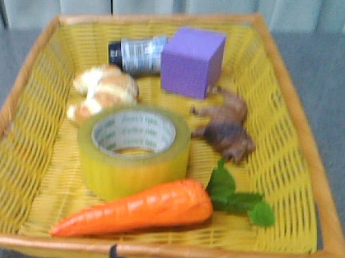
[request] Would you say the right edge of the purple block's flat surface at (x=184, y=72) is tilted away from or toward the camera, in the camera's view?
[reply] toward
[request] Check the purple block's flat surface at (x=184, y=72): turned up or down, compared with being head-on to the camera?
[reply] down
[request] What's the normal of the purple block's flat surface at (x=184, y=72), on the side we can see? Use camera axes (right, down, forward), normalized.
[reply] (-0.44, 0.55, -0.71)
